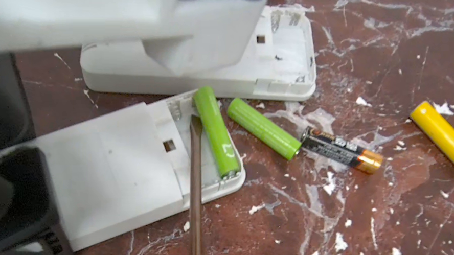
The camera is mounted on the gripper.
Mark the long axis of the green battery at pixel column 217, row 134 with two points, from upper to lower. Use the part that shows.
column 201, row 88 and column 232, row 177
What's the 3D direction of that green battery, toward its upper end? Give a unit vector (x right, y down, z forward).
x=-0.33, y=-0.80, z=0.50
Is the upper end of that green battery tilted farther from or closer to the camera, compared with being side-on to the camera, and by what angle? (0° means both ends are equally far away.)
30 deg farther.
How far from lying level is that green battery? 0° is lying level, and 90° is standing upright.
2 deg.
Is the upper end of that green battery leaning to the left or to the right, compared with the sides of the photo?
Left.
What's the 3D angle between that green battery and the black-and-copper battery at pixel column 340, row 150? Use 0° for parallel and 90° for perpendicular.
51 deg.
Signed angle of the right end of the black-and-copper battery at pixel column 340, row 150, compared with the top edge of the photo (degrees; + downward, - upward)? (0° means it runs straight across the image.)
22
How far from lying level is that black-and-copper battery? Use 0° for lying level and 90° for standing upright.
1 deg.
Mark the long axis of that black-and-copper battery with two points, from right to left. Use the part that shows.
column 380, row 166 and column 301, row 135
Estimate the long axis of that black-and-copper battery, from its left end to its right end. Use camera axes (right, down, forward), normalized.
x=0.93, y=0.34, z=-0.10
